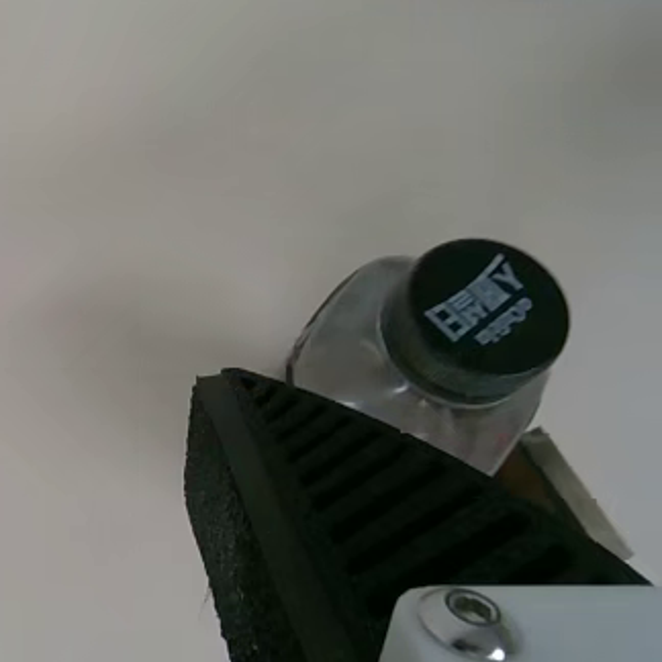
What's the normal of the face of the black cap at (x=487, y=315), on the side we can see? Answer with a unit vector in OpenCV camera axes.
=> (0.23, -0.36, -0.90)
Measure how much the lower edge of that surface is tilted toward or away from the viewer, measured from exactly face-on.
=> toward the viewer by 24°
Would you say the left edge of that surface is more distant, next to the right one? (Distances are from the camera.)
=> no
